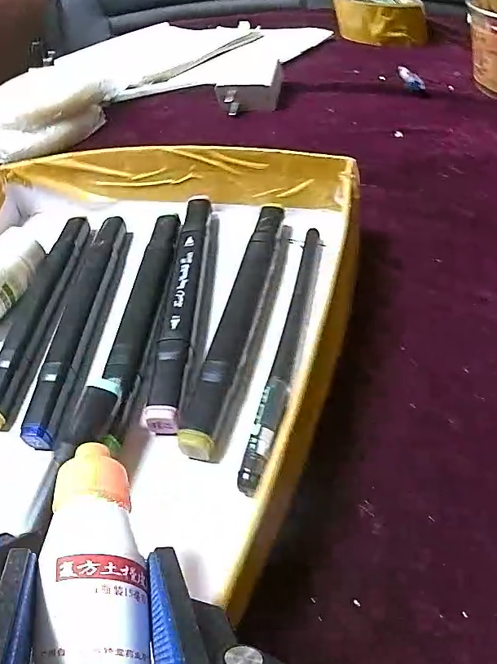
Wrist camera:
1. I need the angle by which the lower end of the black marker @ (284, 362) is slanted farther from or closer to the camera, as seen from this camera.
Closer by 43°.
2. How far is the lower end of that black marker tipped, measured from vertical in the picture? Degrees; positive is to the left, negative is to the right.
15
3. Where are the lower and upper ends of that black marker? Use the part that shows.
(244, 493) and (316, 229)
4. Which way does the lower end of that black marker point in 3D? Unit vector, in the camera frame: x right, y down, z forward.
[-0.25, 0.70, -0.66]
